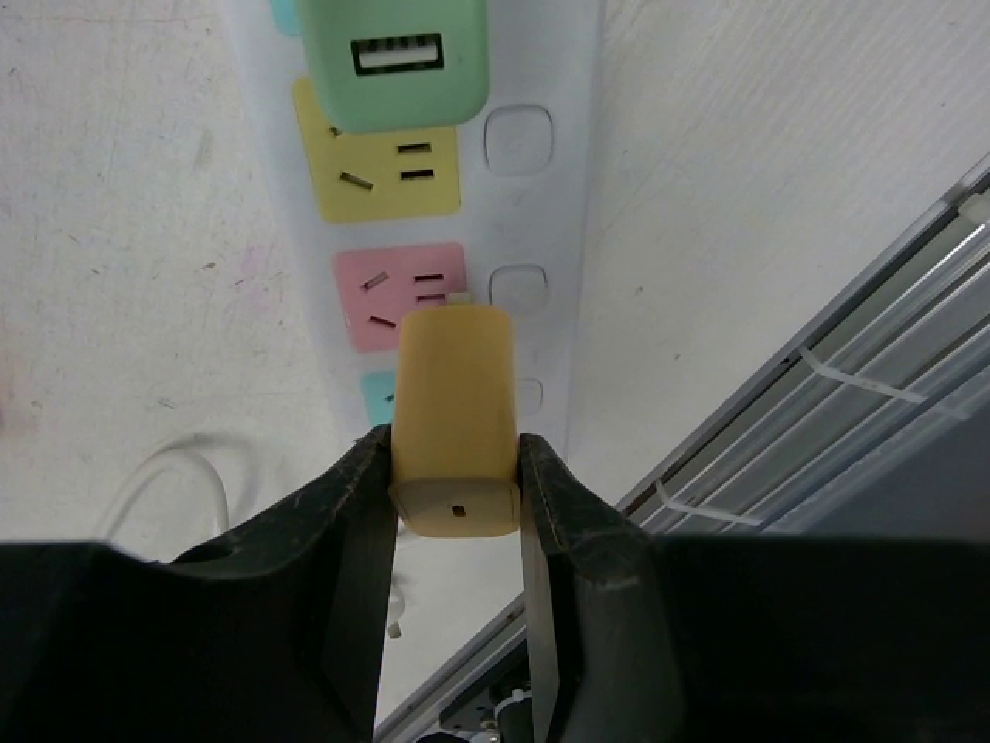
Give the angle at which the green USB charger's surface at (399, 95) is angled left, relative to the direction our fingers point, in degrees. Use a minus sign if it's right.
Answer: -7
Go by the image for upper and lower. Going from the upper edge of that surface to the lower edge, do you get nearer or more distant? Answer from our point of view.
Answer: more distant
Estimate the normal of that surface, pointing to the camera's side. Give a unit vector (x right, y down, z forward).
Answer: [0.13, 0.72, -0.69]
